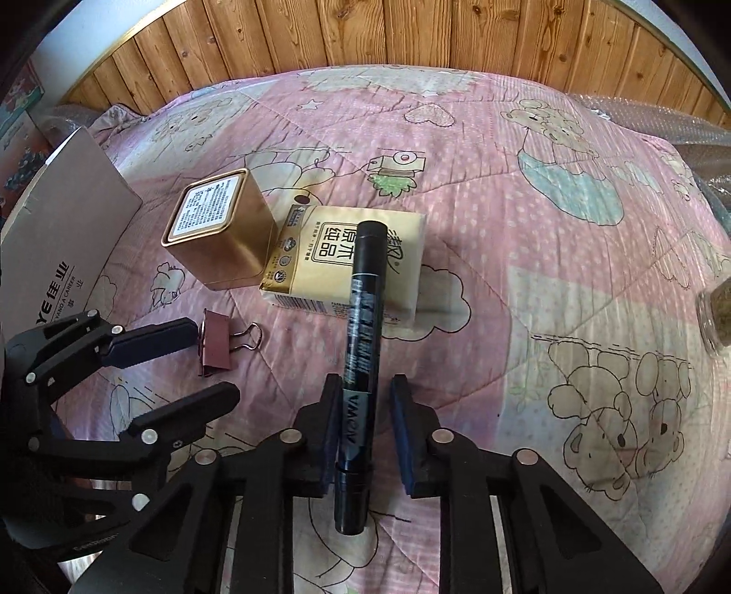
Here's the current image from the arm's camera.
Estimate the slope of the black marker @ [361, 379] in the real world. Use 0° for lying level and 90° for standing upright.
15 degrees.
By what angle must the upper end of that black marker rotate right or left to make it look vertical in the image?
Turn it left by 5 degrees.
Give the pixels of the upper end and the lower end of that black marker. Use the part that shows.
[373, 220] and [348, 534]
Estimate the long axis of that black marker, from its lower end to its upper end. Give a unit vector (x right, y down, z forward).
(0.08, -0.98, 0.18)
